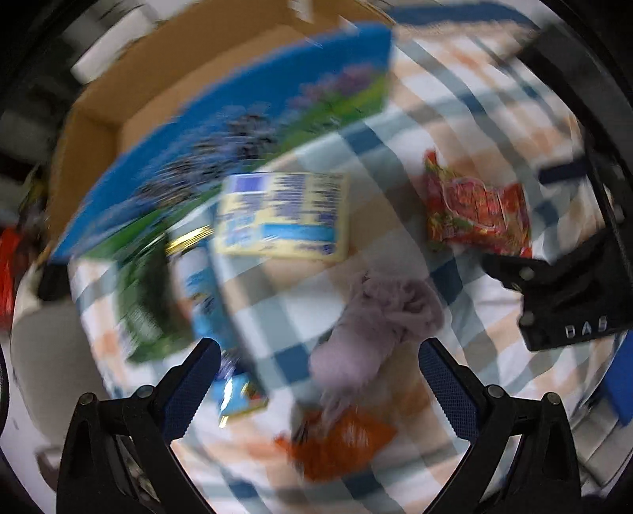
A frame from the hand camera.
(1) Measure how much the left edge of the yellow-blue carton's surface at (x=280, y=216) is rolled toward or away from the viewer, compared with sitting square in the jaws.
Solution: away from the viewer by 4°
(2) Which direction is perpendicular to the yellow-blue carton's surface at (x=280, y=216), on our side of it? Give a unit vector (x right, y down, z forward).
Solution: x=-0.06, y=-0.06, z=-1.00
